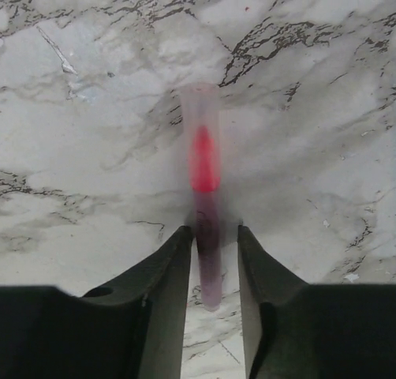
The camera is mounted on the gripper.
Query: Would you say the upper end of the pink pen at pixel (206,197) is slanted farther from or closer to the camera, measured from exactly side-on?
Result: closer to the camera
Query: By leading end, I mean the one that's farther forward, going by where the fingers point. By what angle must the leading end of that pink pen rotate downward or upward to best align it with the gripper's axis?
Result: turn it 70° downward
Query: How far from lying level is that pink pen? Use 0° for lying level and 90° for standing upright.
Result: 1°
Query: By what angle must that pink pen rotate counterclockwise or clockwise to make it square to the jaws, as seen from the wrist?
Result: 0°
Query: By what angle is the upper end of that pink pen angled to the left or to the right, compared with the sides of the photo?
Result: 3° to the left
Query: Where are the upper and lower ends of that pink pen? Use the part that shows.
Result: (200,83) and (212,310)
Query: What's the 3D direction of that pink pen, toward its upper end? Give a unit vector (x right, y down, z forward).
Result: [-0.06, -0.87, -0.49]
